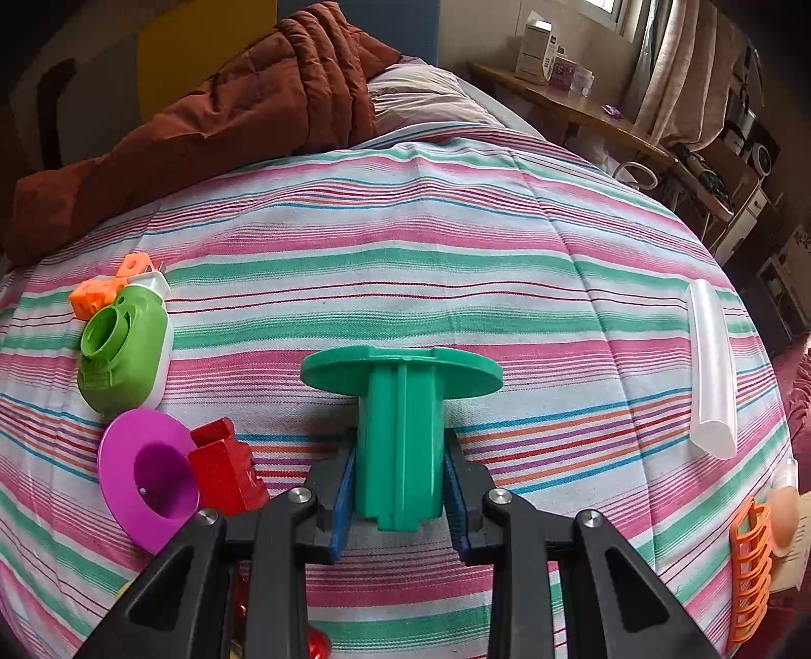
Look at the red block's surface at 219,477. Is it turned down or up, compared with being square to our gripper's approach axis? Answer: Up.
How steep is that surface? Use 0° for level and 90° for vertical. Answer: 3°.
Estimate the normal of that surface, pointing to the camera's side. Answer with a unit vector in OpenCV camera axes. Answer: (0.14, -0.54, -0.83)
